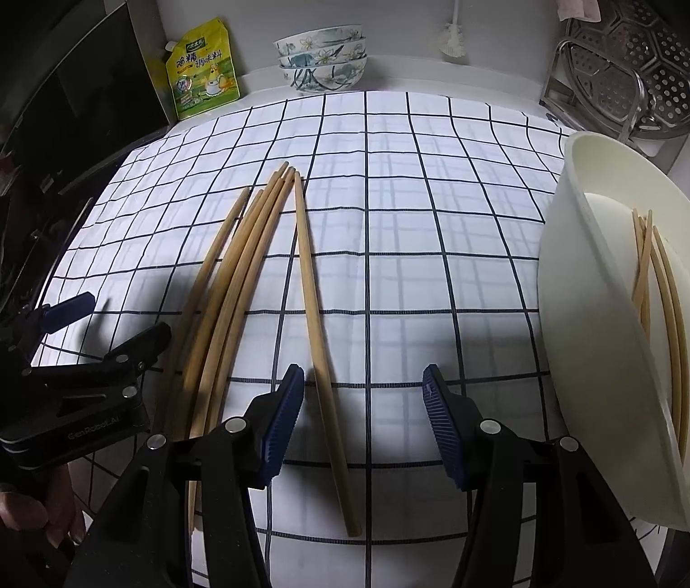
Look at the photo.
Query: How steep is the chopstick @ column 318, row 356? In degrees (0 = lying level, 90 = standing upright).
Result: 0°
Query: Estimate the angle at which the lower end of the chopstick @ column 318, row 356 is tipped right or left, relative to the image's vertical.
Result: 9° right
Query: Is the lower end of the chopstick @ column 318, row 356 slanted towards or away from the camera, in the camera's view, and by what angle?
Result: 31° towards
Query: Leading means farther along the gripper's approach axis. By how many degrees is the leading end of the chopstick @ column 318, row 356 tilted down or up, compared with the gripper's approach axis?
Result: 48° up
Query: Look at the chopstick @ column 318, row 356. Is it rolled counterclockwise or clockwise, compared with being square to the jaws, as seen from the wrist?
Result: counterclockwise
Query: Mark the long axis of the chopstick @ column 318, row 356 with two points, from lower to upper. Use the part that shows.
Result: column 355, row 536 and column 298, row 171
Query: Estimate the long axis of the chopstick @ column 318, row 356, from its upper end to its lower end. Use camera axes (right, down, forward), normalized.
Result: (0.17, 0.84, -0.51)
